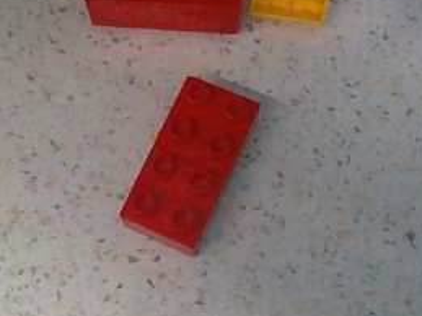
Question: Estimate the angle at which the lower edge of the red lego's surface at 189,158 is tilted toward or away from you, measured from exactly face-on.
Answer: 19 degrees toward.

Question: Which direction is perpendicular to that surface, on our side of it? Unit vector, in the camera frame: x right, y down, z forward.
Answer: x=0.00, y=-0.32, z=-0.95

